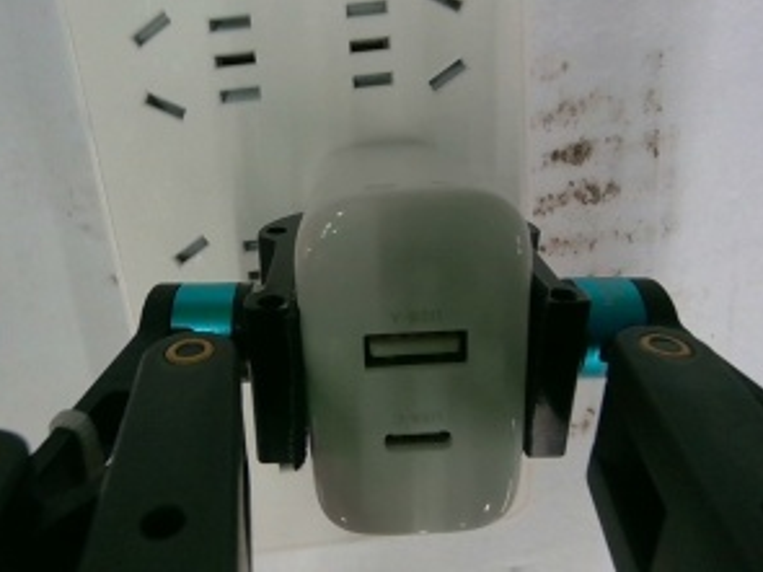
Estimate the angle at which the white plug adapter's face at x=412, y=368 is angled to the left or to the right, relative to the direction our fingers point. 1 degree right
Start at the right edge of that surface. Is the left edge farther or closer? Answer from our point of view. closer
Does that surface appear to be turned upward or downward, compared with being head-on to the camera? down
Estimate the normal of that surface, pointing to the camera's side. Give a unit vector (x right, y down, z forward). (0.10, 0.26, -0.96)
